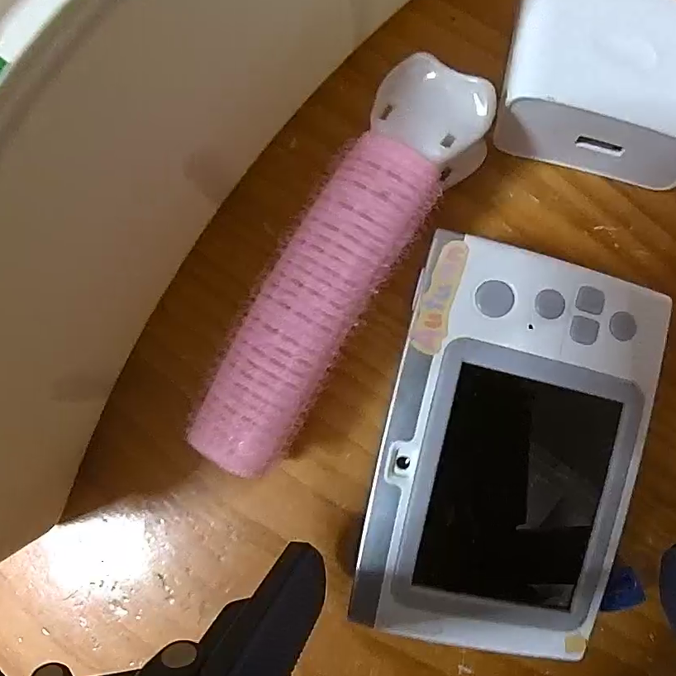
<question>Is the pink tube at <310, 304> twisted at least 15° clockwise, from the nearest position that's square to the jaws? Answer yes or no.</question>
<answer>Yes</answer>
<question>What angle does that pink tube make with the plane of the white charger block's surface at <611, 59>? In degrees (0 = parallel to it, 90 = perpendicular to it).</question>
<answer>0°</answer>
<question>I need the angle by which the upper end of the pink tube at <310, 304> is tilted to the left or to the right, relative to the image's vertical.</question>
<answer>32° to the right</answer>
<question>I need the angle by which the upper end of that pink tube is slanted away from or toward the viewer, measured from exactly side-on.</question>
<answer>0°</answer>
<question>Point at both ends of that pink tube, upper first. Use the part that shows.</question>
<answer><415, 151> and <221, 467></answer>
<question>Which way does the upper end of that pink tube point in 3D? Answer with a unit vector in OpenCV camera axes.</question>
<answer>(0.52, -0.85, -0.03)</answer>
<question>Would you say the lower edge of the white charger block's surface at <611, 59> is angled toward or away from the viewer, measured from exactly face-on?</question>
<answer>Toward the viewer</answer>
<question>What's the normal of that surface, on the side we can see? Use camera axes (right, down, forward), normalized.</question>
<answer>(-0.18, -0.08, -0.98)</answer>
